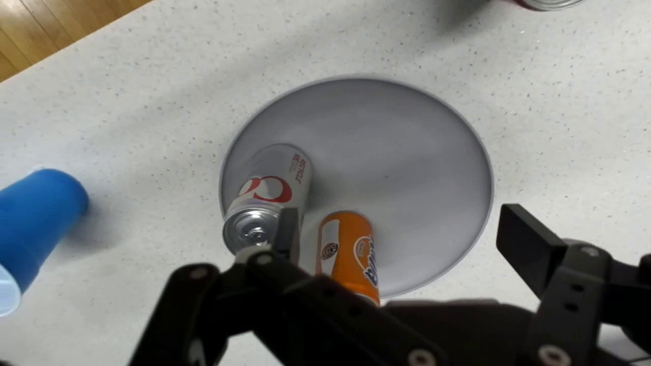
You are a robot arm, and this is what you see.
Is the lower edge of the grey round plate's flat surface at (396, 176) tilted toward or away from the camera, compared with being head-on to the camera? Away.
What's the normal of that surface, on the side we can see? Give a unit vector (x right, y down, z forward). (-0.06, 0.53, -0.84)
